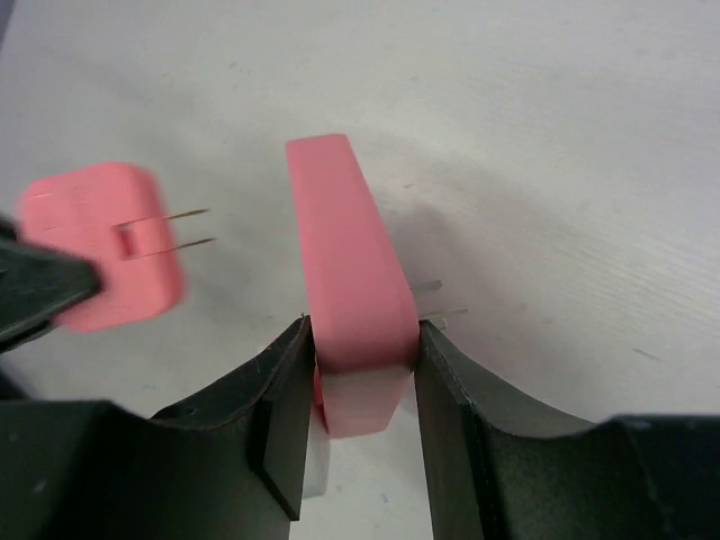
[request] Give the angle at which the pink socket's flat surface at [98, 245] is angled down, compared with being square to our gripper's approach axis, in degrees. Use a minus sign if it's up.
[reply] -44
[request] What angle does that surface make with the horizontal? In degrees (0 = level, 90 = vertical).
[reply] 24°
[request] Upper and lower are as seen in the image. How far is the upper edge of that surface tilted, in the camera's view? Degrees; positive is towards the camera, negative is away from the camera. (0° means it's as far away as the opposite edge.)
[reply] 4
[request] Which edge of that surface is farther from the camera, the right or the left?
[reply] Left
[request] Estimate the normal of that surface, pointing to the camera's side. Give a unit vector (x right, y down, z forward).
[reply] (-0.08, 0.09, -0.99)
